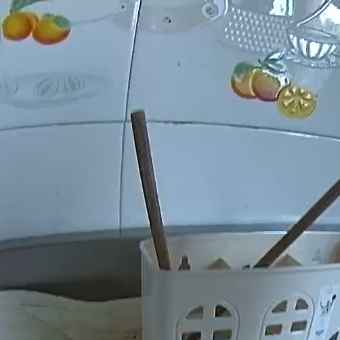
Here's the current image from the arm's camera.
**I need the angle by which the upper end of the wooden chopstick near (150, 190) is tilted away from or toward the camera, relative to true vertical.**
15° toward

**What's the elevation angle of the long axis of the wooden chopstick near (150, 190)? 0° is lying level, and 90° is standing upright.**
71°

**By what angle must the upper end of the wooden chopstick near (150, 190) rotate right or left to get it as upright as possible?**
turn it 12° right

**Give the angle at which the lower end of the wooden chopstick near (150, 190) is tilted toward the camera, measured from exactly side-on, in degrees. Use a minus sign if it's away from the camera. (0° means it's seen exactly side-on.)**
-29

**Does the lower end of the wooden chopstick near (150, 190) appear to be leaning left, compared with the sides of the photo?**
no

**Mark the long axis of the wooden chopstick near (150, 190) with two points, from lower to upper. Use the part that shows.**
(166, 270) and (136, 110)

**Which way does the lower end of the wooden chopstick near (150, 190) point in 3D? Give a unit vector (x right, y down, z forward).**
(0.14, 0.89, 0.43)

